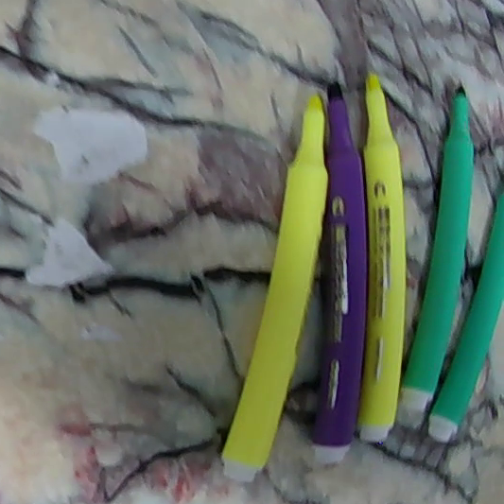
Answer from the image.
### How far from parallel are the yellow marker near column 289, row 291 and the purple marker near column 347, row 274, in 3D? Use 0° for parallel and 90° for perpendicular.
12°

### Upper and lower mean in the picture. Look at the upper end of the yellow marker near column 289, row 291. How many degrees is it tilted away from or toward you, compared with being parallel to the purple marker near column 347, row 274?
away by 3°

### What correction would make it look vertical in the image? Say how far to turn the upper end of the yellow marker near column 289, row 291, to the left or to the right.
turn it left by 12°

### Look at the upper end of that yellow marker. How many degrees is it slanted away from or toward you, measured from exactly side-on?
away by 8°

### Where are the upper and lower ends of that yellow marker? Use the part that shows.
column 314, row 96 and column 235, row 479

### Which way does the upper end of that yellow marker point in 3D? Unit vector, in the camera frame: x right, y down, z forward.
[0.19, -0.97, 0.17]

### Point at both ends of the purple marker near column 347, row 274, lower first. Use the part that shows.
column 330, row 463 and column 333, row 84

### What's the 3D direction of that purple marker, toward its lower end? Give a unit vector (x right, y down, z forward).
[0.02, 0.99, -0.12]

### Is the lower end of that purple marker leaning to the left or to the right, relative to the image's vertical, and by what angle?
0°

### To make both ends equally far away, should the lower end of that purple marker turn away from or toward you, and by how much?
turn it away from me by 5°

